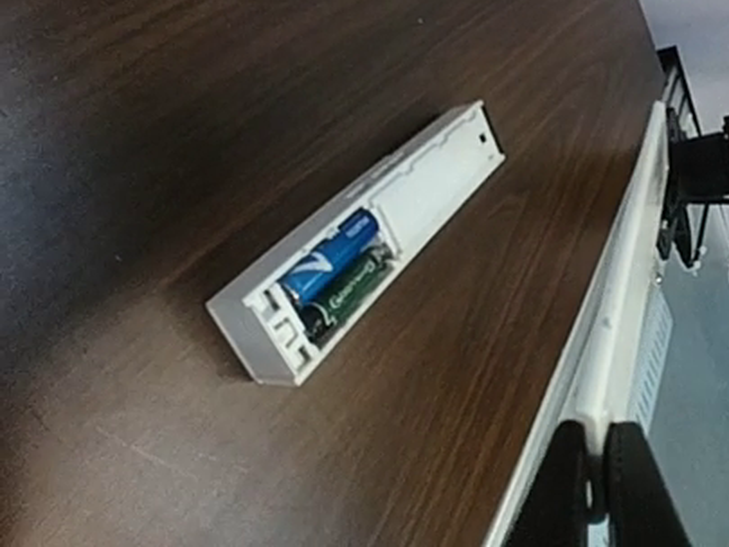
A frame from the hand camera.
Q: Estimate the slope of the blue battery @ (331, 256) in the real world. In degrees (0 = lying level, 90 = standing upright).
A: 2°
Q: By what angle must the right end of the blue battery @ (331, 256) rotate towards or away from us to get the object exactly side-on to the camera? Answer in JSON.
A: {"turn": "towards", "degrees": 36}
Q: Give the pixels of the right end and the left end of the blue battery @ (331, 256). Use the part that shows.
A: (373, 217) and (289, 296)
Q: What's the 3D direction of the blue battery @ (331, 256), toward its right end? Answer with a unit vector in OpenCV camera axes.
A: (0.56, -0.57, 0.60)
